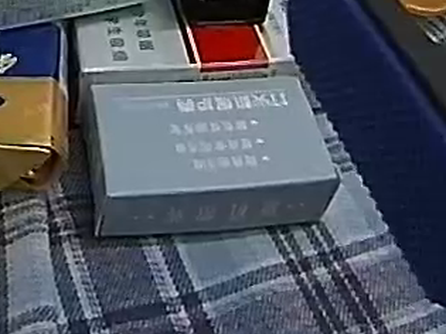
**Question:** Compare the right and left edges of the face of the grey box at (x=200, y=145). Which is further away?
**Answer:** The right edge

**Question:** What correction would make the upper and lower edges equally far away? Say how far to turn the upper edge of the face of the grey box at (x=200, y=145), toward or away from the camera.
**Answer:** Turn it toward the camera by 43°

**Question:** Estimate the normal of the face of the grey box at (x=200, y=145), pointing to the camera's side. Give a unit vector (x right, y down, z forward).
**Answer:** x=0.18, y=-0.66, z=-0.73

